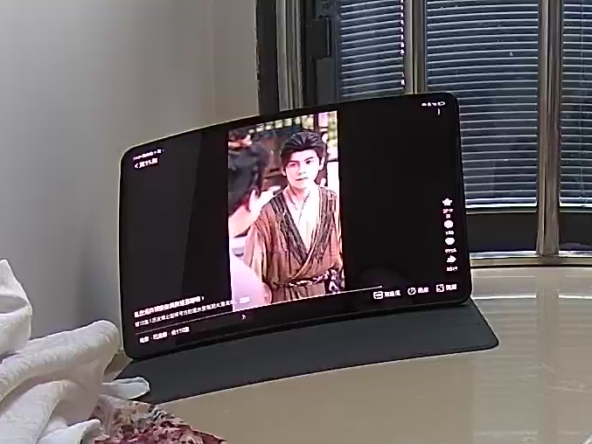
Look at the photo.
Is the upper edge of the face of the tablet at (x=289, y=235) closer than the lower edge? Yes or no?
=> no
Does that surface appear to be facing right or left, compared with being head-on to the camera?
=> left
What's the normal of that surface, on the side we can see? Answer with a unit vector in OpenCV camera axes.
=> [-0.16, -0.27, -0.95]
